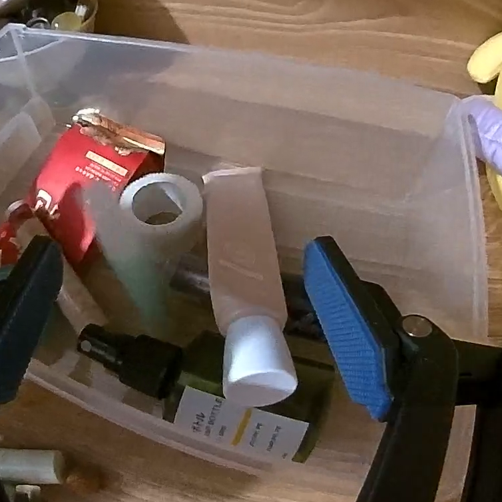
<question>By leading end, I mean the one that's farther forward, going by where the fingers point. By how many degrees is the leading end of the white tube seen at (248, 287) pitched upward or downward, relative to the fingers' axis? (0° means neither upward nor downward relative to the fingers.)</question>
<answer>up by 4 degrees</answer>
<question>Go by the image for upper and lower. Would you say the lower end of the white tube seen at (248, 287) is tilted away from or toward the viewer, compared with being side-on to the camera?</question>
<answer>toward</answer>
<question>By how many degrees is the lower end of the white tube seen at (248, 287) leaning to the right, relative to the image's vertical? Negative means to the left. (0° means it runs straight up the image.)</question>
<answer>9</answer>
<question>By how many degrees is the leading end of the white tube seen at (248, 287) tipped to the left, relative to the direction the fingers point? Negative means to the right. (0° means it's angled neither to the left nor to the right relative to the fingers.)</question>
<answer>-2</answer>
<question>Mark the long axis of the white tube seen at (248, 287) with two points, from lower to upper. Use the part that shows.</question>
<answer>(265, 405) and (228, 168)</answer>
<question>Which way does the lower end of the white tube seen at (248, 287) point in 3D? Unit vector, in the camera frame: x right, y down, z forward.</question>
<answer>[0.11, 0.56, -0.82]</answer>
